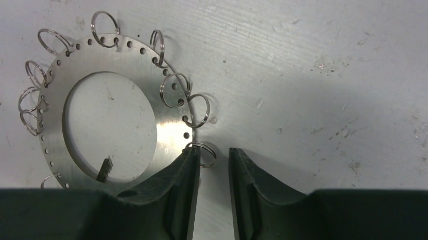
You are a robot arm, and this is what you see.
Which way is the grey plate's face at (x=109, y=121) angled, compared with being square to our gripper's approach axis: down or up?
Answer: Up.
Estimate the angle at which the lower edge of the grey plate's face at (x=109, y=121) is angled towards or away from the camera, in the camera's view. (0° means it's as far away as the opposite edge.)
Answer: Away by 12°.
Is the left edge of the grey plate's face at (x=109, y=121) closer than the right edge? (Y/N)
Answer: N
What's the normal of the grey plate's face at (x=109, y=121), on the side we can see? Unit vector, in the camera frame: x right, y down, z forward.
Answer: x=-0.28, y=0.15, z=-0.95
